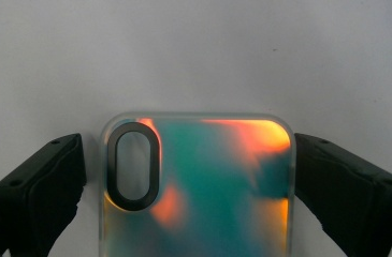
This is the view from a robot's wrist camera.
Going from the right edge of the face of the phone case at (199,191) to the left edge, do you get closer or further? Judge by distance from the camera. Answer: closer
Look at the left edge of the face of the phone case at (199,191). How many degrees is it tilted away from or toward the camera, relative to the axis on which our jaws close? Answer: 0°
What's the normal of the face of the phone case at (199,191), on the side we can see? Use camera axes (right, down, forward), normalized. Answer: (0.13, 0.06, -0.99)
